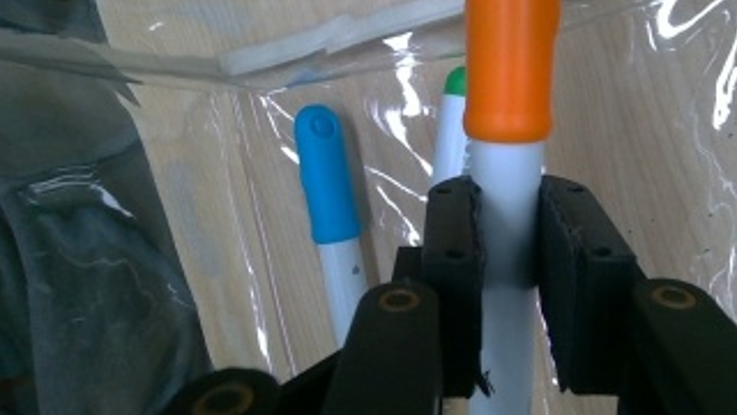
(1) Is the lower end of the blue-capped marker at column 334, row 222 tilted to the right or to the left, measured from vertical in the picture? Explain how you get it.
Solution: Ends: lower column 353, row 341; upper column 315, row 104
Result: to the right
